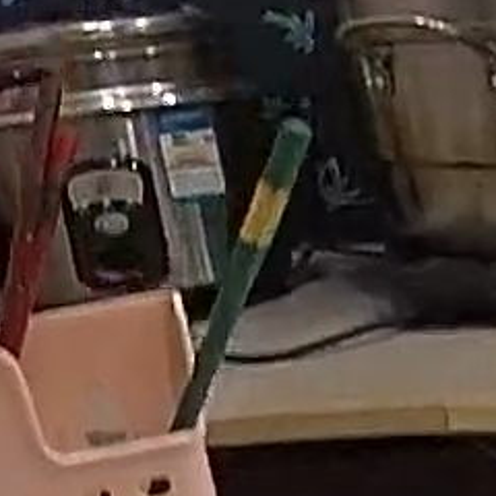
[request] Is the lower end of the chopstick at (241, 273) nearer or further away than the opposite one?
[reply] further away
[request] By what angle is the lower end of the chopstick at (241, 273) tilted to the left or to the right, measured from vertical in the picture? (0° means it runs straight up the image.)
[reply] 21° left
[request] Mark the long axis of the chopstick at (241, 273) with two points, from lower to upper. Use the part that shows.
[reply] (181, 432) and (301, 116)
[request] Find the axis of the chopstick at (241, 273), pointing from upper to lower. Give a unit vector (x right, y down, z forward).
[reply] (-0.32, 0.86, 0.39)
